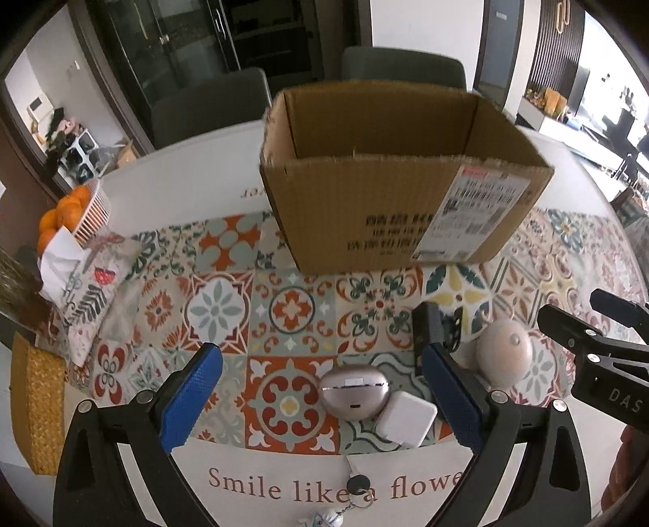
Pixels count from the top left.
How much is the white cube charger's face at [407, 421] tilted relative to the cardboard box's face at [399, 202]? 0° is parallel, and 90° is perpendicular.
89°
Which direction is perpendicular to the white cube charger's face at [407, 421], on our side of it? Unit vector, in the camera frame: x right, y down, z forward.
(-0.06, -0.49, -0.87)
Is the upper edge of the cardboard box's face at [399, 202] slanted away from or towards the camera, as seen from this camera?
towards
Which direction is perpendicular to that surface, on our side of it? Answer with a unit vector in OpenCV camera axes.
(0.03, 0.87, -0.48)
